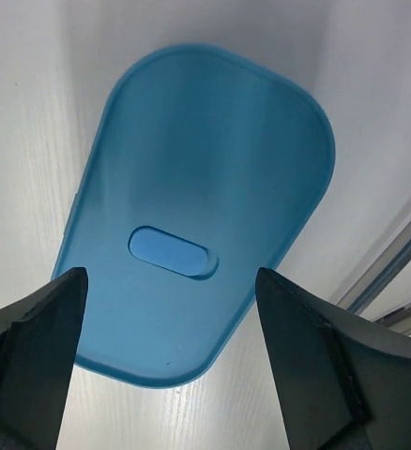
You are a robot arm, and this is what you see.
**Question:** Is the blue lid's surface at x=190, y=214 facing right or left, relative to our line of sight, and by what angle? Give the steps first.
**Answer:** Normal (right, down, forward): x=-0.01, y=0.44, z=-0.90
Result: Left by 3 degrees

